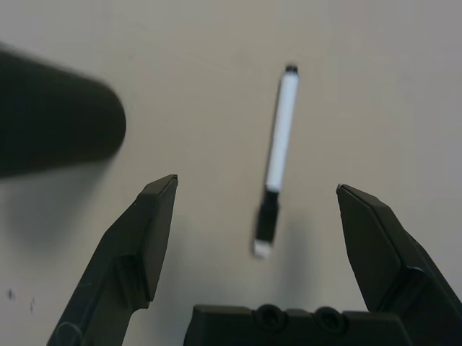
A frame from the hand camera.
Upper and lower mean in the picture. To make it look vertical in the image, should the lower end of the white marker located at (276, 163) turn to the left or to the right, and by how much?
turn it right by 9 degrees

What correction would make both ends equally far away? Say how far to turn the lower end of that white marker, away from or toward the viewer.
turn it toward the viewer by 6 degrees

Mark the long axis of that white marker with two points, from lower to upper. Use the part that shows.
(262, 257) and (291, 65)

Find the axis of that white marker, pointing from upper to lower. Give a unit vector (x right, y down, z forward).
(-0.13, 0.98, 0.15)

